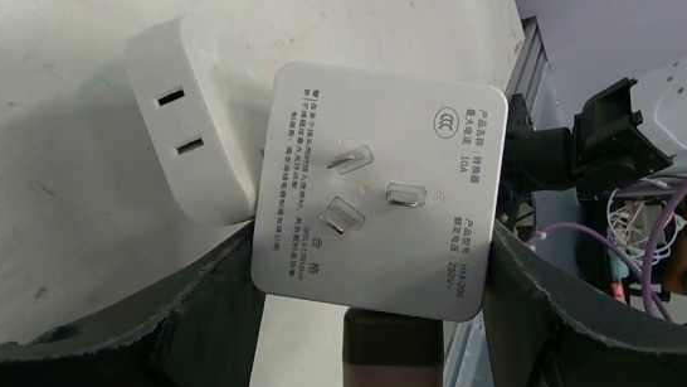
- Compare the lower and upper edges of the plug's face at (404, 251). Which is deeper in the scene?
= The lower edge.
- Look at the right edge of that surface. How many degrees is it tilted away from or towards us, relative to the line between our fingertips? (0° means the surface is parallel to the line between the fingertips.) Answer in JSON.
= {"direction": "towards", "degrees": 3}
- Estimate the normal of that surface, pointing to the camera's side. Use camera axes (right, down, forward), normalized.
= [-0.16, 0.08, -0.98]
